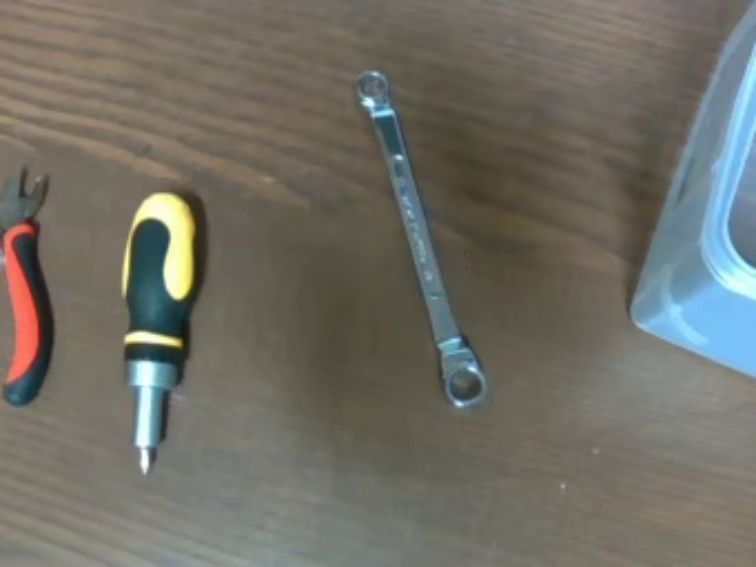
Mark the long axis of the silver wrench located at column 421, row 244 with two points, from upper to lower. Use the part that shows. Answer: column 371, row 71 and column 468, row 407
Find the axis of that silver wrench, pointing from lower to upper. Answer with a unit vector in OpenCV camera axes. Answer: x=-0.26, y=-0.92, z=0.28
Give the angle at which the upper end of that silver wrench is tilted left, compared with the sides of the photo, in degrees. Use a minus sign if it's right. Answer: 16
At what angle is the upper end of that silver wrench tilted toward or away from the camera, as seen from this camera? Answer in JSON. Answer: {"direction": "away", "degrees": 19}
